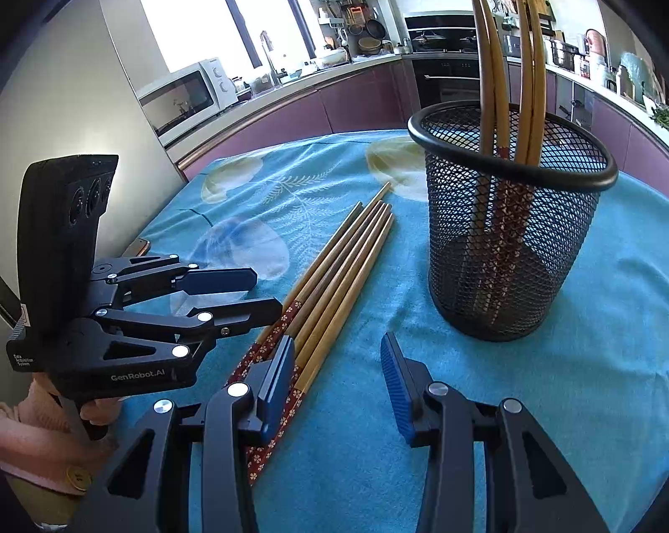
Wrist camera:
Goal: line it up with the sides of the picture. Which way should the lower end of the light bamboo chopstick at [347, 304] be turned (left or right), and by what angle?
turn it 28° right
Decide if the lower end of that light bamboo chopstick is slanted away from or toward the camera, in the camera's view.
toward the camera
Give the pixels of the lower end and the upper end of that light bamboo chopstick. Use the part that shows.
[299, 392] and [393, 215]
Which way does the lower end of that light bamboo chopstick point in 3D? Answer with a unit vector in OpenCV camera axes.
x=-0.45, y=0.73, z=-0.51
